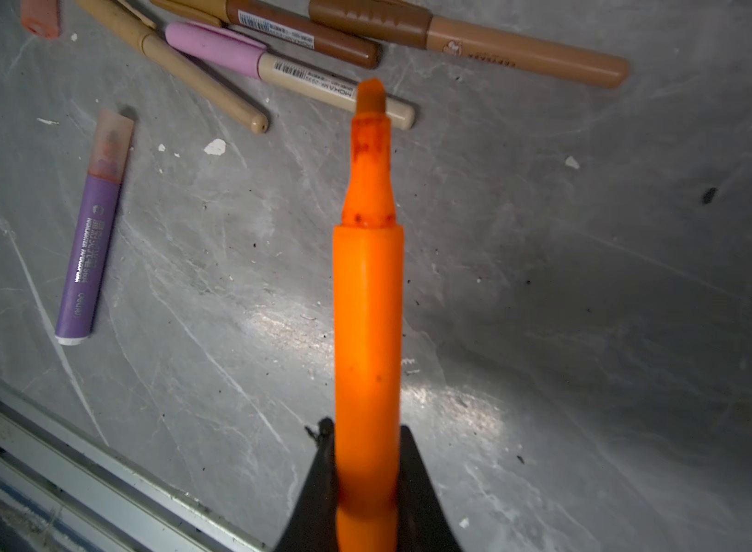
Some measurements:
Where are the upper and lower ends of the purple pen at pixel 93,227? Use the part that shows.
116,113 and 69,345
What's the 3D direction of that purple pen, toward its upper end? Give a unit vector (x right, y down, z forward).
(0.31, -0.94, -0.13)
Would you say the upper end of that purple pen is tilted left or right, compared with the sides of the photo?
Right
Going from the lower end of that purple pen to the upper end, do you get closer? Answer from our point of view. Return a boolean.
True
